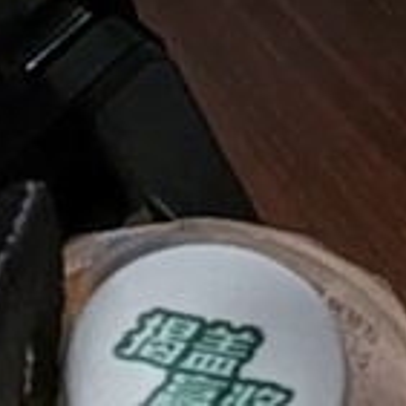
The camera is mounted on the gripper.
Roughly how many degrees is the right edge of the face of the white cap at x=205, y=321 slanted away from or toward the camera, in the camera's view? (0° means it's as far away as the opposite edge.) Away by 1 deg.
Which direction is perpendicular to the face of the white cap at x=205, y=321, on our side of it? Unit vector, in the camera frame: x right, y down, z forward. x=0.02, y=-0.25, z=-0.97
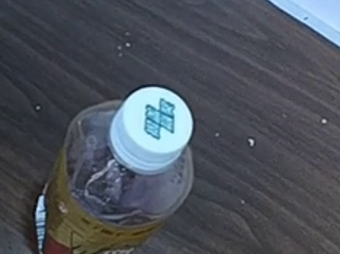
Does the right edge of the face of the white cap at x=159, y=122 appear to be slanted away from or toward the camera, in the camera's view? Away.
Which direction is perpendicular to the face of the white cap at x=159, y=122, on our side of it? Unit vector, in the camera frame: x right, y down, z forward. x=0.31, y=-0.41, z=-0.86
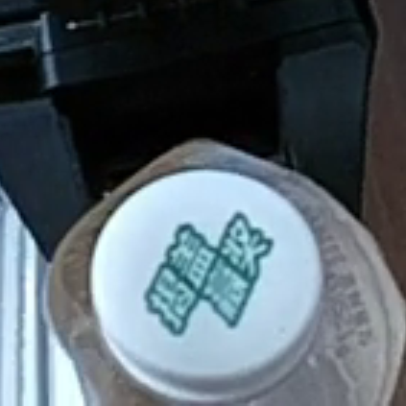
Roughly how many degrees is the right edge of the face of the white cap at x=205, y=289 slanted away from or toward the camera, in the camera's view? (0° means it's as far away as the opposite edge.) Toward by 3 deg.
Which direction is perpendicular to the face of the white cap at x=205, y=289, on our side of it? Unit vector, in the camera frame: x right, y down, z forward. x=-0.05, y=-0.14, z=-0.99
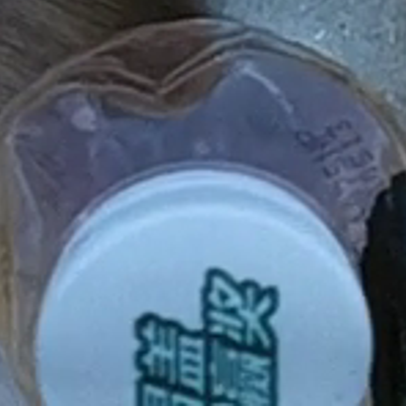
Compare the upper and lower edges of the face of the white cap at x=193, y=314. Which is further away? Lower.
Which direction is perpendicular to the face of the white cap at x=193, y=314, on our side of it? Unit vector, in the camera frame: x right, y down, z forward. x=-0.14, y=0.22, z=-0.97
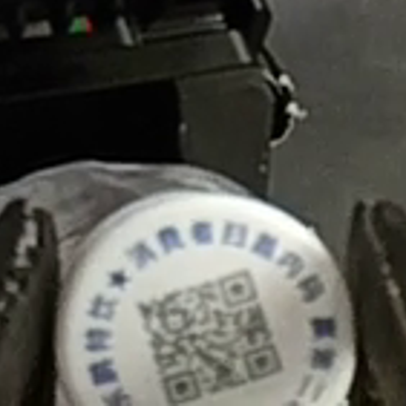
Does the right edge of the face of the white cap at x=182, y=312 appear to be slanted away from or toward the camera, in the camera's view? Away.
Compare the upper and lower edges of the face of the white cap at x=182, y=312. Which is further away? Lower.
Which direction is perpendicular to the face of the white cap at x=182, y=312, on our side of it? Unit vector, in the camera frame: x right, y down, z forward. x=0.22, y=0.09, z=-0.97
